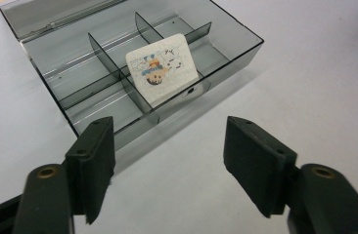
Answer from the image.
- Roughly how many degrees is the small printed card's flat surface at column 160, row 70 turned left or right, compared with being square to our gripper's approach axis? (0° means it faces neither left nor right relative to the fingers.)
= Right by 2°
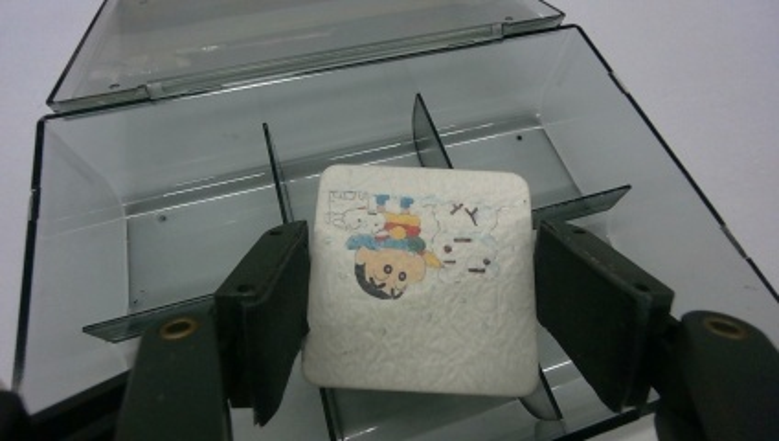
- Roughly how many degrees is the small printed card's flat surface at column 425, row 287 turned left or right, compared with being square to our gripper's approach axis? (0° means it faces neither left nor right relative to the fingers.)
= 0°
